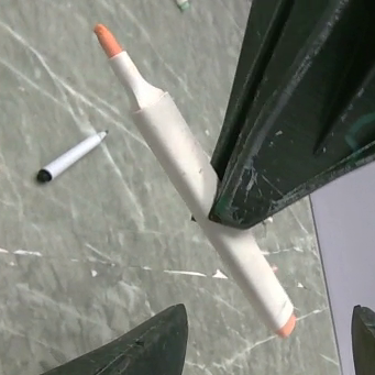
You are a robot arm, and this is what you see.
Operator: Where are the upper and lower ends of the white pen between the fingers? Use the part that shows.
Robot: (97,25) and (289,334)
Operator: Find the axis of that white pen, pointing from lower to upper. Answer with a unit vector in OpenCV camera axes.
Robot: (-0.51, -0.82, -0.27)
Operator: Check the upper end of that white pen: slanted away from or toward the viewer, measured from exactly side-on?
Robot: Toward
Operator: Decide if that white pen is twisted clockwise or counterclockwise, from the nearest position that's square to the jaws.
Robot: CCW
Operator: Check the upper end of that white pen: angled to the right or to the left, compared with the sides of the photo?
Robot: Left
